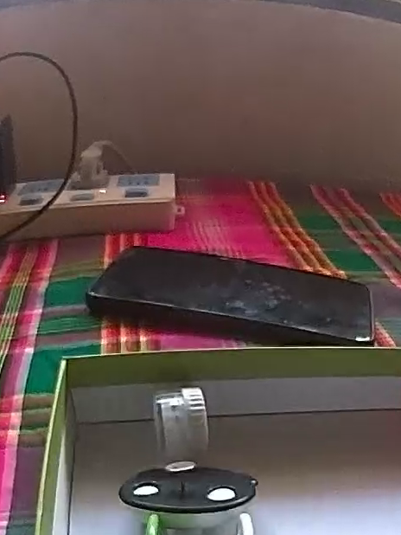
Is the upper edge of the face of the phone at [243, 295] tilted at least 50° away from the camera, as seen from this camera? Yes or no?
yes
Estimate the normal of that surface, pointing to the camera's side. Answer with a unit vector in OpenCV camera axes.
x=0.06, y=-0.90, z=-0.44
